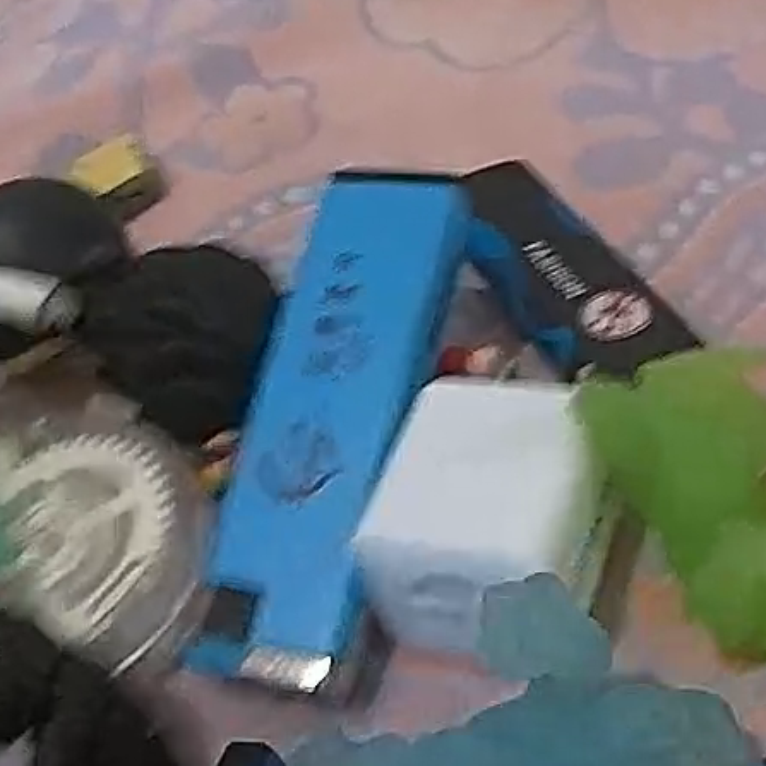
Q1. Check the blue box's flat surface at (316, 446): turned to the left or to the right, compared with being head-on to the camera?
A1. Left.

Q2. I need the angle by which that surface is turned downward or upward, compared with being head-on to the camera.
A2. 24 degrees up.

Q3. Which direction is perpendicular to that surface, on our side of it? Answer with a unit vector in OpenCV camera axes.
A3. x=-0.30, y=-0.43, z=-0.85

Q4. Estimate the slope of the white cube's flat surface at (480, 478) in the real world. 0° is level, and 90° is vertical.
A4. 5 degrees.

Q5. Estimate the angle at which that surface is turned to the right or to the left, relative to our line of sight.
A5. 18 degrees left.

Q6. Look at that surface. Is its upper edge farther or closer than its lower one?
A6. Farther.

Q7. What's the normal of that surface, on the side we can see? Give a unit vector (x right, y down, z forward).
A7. x=-0.31, y=-0.66, z=-0.68

